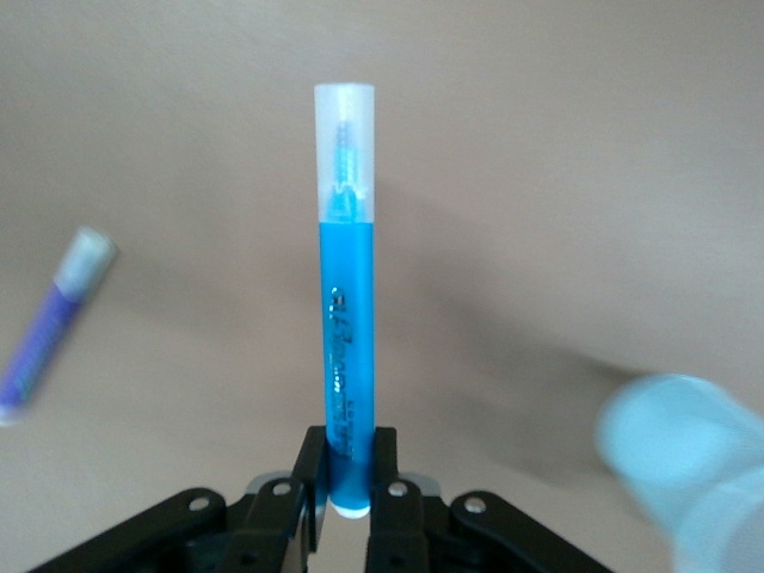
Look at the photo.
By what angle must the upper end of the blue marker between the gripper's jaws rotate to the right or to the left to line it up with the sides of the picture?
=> Turn it right by 1°
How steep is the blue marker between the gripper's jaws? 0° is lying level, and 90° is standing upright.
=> 1°
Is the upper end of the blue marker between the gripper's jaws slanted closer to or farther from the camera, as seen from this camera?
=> Closer
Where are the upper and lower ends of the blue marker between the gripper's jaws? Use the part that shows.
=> (344,84) and (353,517)
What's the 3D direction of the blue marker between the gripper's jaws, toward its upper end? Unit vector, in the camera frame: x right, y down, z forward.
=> [0.00, -0.97, -0.26]
